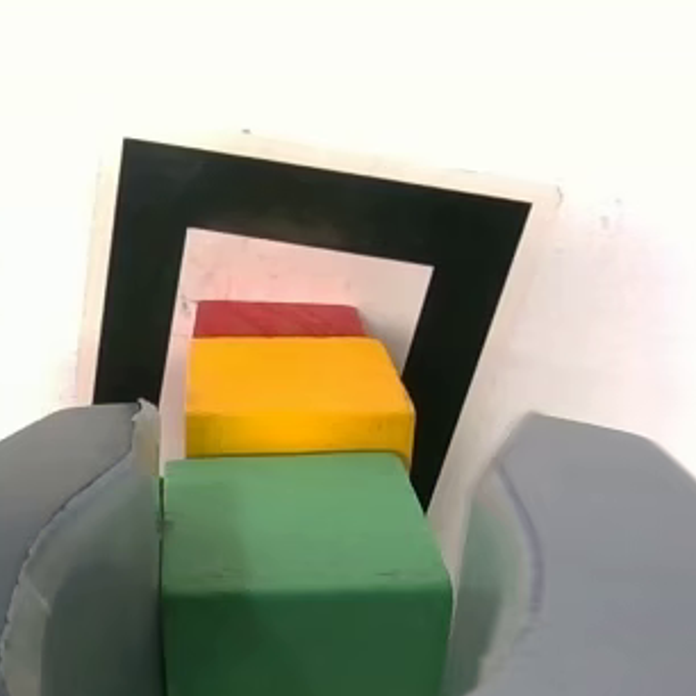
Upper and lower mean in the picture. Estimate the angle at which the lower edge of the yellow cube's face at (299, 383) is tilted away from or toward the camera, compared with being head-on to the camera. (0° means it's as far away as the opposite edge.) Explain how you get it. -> Normal (right, down, forward): [0.07, -0.94, -0.33]
Result: Toward by 68°.
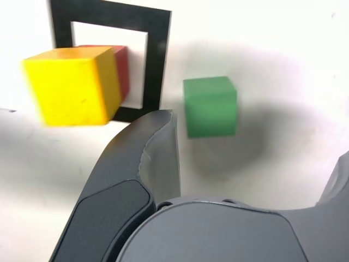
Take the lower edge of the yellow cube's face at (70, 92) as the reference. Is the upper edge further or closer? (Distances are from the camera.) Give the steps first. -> Normal (right, down, forward): [-0.01, 0.50, -0.86]
Result: Closer.
